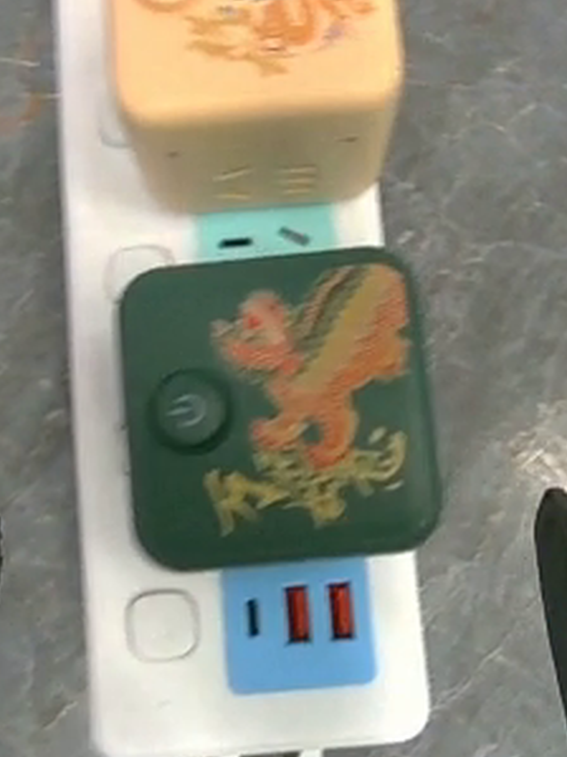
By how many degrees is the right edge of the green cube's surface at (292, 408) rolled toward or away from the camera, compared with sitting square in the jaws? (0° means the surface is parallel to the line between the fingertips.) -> 3° toward
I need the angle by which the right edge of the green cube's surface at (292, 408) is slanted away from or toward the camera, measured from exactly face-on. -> 2° toward
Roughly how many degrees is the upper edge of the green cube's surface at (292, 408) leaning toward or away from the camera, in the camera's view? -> 7° away
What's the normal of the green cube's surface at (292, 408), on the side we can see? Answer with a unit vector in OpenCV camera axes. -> x=-0.04, y=-0.16, z=-0.99
